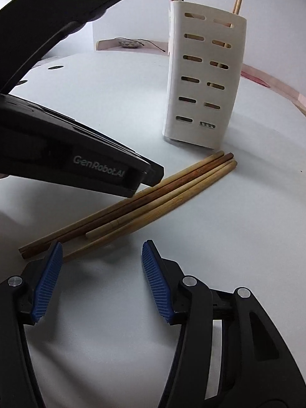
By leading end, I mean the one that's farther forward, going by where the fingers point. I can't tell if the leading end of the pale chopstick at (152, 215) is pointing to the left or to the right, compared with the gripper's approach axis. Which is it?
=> right
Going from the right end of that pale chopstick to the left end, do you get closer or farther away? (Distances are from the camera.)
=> closer
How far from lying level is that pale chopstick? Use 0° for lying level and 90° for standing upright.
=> 1°
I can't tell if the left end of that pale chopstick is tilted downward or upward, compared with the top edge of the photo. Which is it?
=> down
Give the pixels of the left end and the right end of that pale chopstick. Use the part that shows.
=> (63, 260) and (237, 164)
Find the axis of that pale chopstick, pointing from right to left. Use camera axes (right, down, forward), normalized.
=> x=-0.78, y=0.40, z=-0.48
